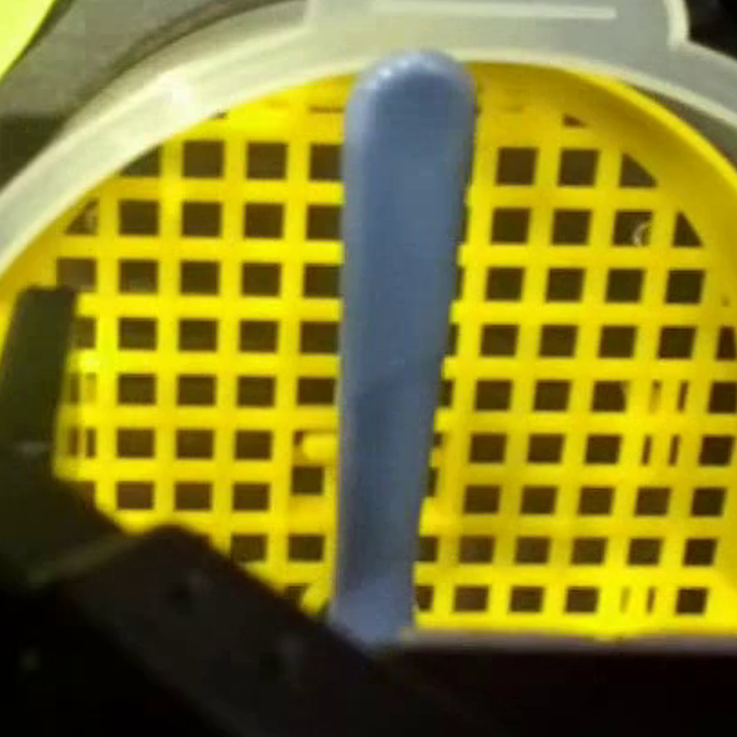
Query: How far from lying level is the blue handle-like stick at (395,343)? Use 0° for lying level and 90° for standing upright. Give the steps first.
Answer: Ends: lower (367,647); upper (421,51)
Axis, upper to lower (right, down, forward): (-0.06, 0.74, 0.67)
Up: (0.13, 0.41, -0.91)
Result: 18 deg
